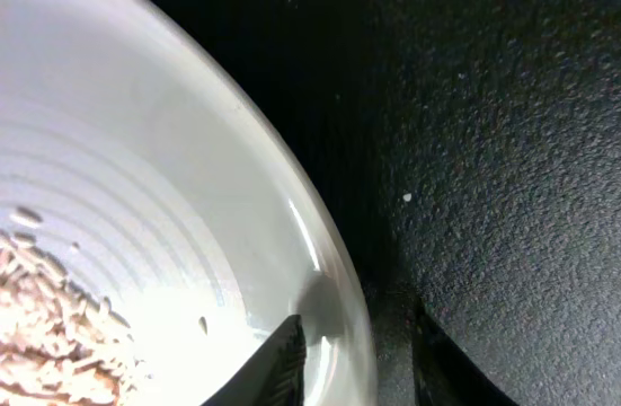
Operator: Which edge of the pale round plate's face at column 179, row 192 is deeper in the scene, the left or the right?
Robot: left
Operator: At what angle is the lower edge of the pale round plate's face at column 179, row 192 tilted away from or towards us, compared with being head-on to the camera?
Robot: 21 degrees away
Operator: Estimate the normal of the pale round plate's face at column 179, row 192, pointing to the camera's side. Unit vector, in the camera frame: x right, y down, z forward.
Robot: x=-0.25, y=0.33, z=-0.91
